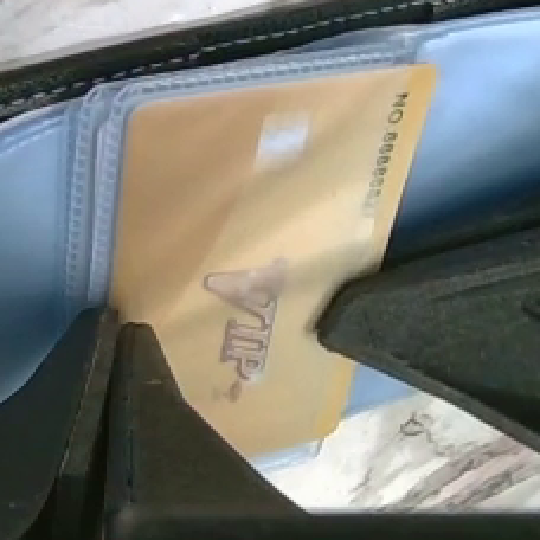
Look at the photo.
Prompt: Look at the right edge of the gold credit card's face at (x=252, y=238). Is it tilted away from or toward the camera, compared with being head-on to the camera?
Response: Away

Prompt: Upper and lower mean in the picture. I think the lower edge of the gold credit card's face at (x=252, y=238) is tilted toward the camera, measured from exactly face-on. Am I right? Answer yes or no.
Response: No

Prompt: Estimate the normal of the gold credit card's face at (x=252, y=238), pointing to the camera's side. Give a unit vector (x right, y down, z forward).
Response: [0.51, 0.59, -0.62]

